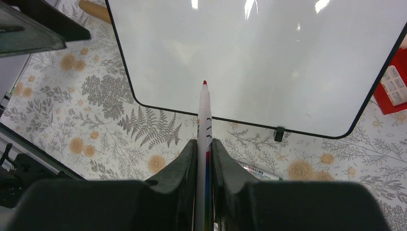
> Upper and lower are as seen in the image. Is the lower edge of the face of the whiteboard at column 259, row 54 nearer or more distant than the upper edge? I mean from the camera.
more distant
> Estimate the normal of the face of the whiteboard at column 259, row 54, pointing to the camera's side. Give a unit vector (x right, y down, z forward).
(-0.31, 0.60, -0.74)
